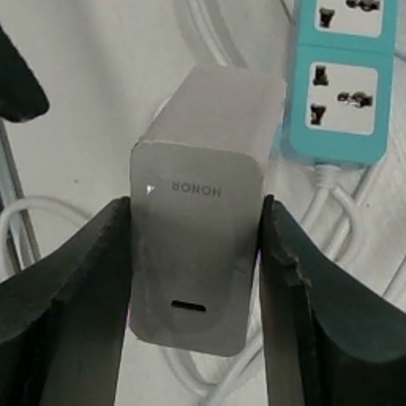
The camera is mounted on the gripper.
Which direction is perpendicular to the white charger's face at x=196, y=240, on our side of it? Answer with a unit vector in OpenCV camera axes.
(-0.21, 0.45, -0.87)
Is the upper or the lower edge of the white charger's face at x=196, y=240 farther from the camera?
lower
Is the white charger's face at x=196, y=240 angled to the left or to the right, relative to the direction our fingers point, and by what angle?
12 deg left
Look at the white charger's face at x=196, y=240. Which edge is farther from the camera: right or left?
left
